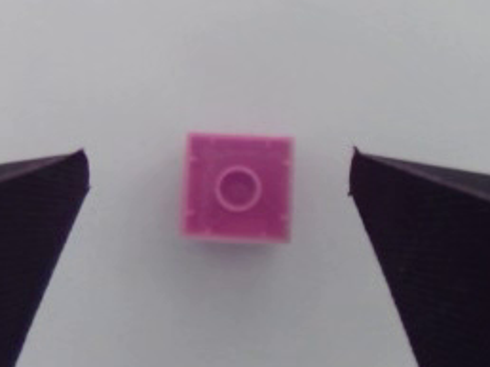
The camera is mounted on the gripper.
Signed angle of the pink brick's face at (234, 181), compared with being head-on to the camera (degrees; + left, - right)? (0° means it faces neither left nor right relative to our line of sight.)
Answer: 2
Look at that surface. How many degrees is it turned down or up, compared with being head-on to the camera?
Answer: down by 2°
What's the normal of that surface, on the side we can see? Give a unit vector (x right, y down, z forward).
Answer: [-0.01, 0.04, -1.00]
